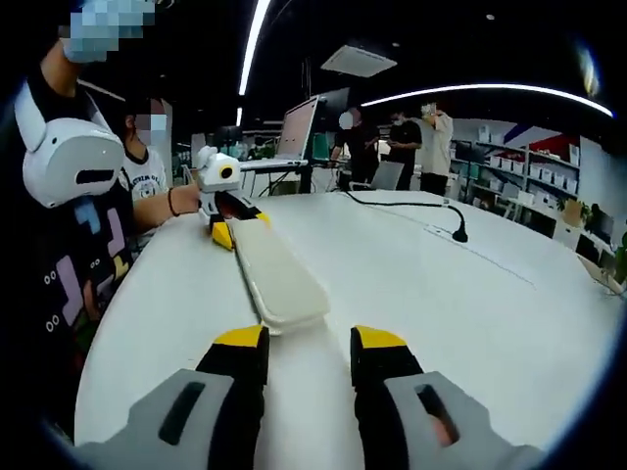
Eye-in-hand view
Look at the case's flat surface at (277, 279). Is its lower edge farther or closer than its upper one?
closer

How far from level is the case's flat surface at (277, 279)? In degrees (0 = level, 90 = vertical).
2 degrees

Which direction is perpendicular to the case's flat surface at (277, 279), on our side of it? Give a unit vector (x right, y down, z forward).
x=0.04, y=-0.92, z=-0.40

